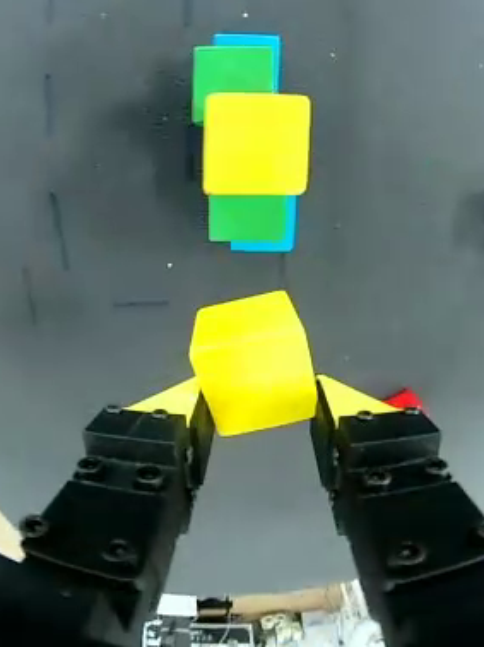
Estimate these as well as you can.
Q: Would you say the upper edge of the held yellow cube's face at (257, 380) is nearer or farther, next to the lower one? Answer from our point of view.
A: Nearer.
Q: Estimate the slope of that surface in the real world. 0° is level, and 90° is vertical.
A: 3 degrees.
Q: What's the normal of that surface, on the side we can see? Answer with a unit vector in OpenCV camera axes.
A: x=0.04, y=0.42, z=-0.91
